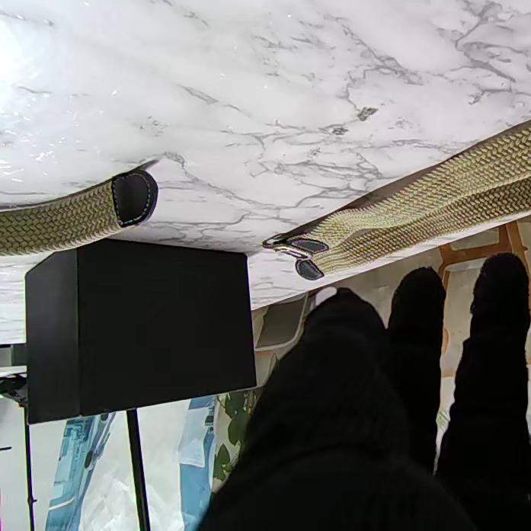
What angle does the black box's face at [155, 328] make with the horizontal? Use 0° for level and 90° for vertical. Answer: 89 deg
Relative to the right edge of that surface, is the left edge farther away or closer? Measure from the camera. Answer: closer
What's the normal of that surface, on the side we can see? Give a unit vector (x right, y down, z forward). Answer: [0.57, -0.21, -0.80]
